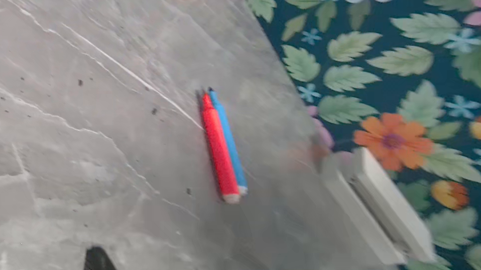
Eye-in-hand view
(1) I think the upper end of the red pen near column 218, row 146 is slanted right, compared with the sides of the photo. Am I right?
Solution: no
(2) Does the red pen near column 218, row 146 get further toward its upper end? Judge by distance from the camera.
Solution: yes
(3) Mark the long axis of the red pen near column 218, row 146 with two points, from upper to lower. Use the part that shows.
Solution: column 204, row 93 and column 233, row 203
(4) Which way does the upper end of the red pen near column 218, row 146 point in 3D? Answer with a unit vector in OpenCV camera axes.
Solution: (-0.22, -0.88, 0.42)
